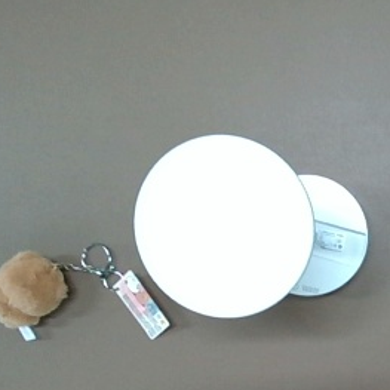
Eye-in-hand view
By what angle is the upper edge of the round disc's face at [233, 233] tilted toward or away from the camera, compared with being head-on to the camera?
0°

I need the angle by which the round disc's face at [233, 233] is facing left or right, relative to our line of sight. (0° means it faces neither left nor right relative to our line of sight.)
left by 16°

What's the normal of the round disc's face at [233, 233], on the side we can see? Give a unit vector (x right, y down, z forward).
[-0.34, -0.06, -0.94]

